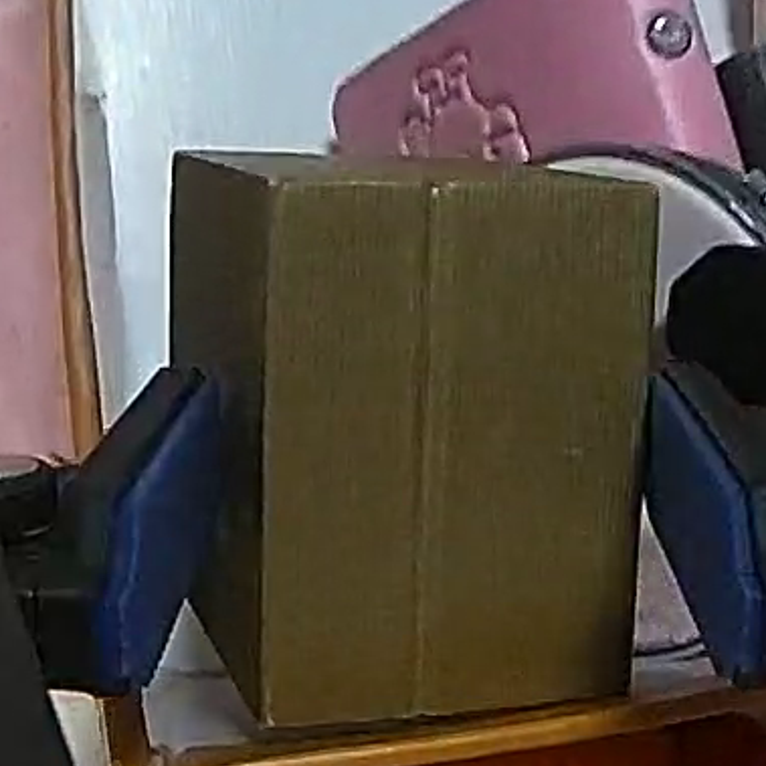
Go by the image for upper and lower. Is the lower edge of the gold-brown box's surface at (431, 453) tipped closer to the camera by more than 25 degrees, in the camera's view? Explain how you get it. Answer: Normal (right, down, forward): (0.21, 0.24, -0.95)
Result: No.
